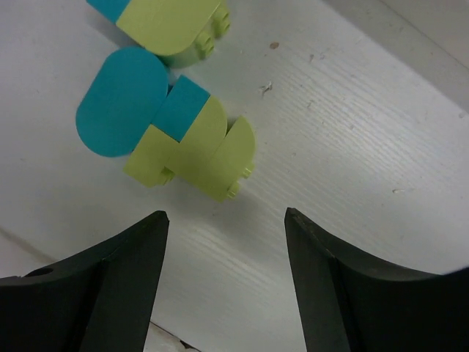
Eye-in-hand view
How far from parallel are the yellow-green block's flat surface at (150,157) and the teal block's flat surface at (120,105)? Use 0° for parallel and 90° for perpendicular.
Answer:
3°
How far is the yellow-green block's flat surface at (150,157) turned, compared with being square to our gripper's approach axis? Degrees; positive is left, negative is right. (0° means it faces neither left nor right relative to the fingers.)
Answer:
-2
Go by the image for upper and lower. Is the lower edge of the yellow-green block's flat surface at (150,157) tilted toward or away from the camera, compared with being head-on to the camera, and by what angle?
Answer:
away by 7°
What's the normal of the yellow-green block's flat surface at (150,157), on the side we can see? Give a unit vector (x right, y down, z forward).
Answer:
(0.01, 0.19, -0.98)
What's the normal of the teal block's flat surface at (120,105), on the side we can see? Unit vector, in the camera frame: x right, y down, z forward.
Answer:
(-0.01, 0.15, -0.99)
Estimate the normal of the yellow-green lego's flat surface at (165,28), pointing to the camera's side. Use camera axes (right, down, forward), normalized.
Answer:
(0.00, 0.17, -0.99)
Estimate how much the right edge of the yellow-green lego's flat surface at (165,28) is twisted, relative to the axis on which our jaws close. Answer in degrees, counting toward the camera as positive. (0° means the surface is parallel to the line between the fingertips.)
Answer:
-1
